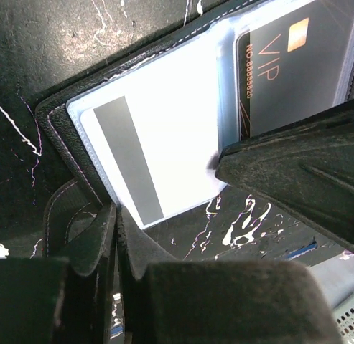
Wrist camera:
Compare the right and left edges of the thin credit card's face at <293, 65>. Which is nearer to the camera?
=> Left
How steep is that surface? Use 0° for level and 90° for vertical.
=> 4°
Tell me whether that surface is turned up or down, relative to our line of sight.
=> Down
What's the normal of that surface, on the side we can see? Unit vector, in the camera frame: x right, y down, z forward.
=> x=0.44, y=0.60, z=-0.66
